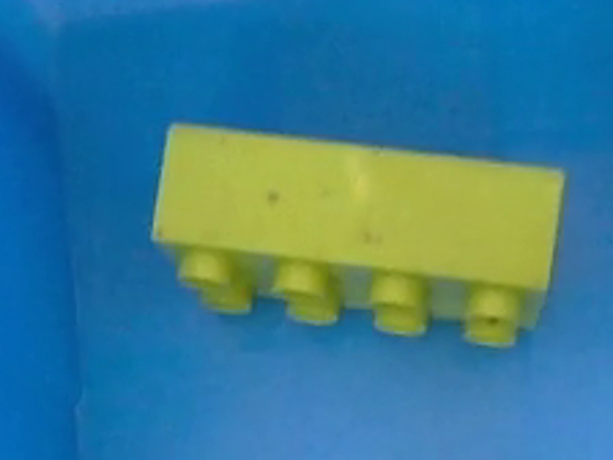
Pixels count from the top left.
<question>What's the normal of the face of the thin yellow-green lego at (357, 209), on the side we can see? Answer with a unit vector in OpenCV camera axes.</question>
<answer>(-0.15, -0.26, -0.95)</answer>
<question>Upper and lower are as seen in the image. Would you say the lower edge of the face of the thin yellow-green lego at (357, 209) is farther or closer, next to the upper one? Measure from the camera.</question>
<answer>Closer</answer>
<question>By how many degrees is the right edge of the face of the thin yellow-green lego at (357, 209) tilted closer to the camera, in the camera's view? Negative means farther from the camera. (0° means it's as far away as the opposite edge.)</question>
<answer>6</answer>
